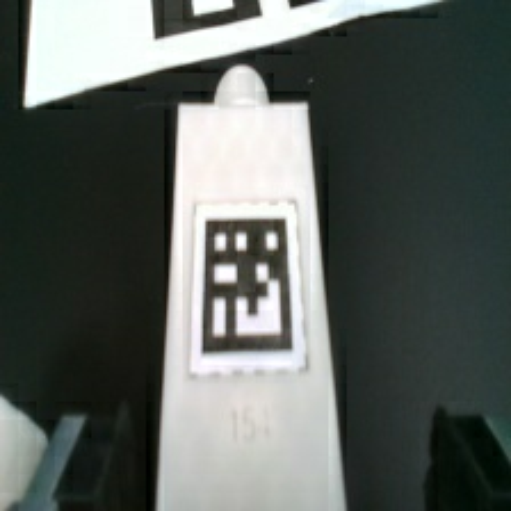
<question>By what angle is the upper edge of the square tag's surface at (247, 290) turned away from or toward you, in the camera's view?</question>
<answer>Away from me by 30°</answer>
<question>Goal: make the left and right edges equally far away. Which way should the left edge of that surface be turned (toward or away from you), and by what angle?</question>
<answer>0°</answer>
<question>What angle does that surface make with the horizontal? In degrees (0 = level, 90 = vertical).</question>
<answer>1°</answer>
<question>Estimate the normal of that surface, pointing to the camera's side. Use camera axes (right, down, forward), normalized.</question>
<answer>[0.01, -0.54, -0.84]</answer>
